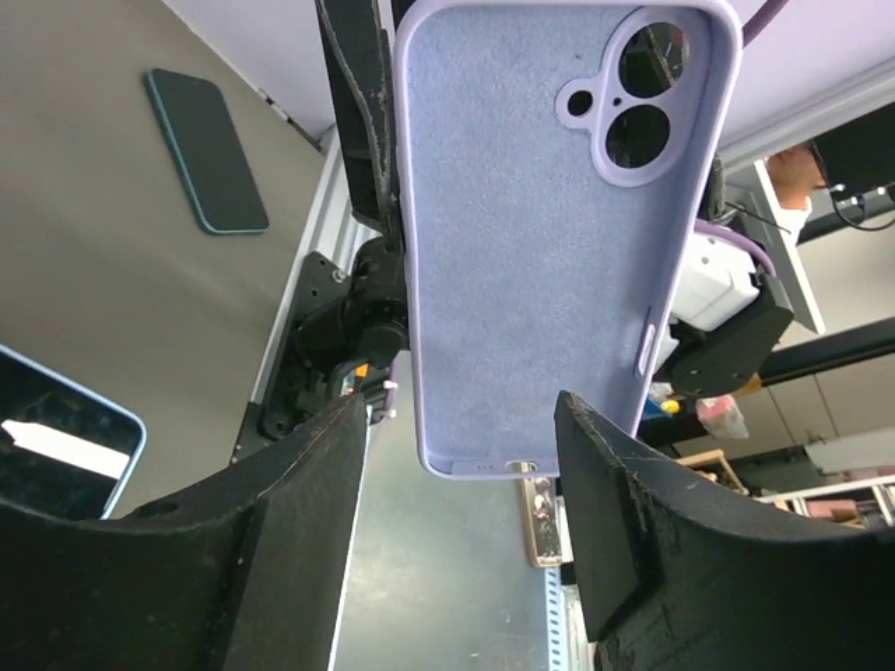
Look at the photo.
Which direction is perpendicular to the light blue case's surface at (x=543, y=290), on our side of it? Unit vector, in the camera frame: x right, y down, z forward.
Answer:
[-0.02, 0.53, -0.85]
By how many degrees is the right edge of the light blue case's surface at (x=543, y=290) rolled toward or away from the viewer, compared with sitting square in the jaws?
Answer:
0°
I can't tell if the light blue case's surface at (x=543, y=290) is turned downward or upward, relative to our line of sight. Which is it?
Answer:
downward
